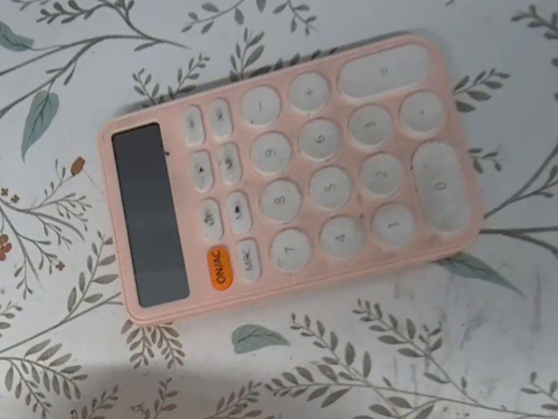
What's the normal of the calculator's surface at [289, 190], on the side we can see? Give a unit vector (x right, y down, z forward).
(0.03, -0.44, -0.90)

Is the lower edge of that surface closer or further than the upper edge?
closer

